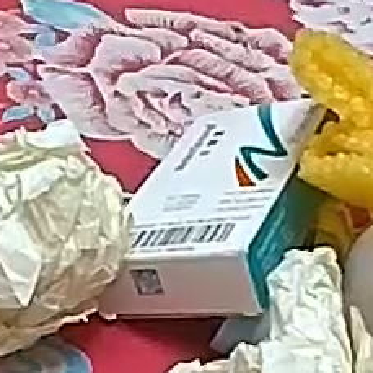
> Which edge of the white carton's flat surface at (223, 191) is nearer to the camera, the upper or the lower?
lower
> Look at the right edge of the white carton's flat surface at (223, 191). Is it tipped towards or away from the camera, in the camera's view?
towards
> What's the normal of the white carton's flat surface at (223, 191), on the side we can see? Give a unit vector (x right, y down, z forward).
[-0.30, -0.86, -0.41]
